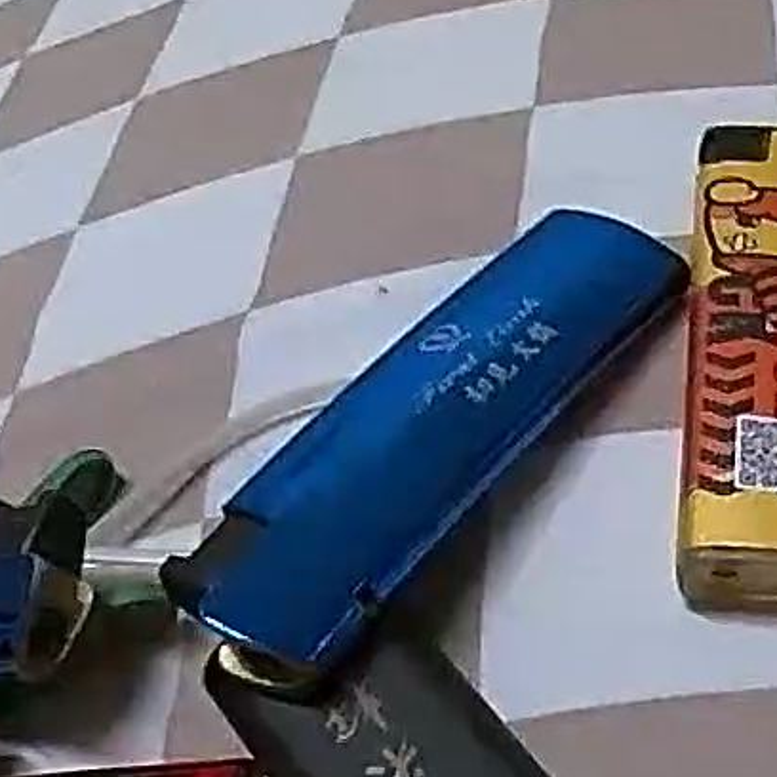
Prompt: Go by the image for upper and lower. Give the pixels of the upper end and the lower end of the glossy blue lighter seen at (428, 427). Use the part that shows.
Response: (645, 223) and (227, 648)

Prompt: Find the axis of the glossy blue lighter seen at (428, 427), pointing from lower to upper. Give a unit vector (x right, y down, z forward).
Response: x=0.60, y=-0.62, z=0.51

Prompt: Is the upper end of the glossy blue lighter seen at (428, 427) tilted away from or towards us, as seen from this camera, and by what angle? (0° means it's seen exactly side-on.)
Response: 32 degrees away

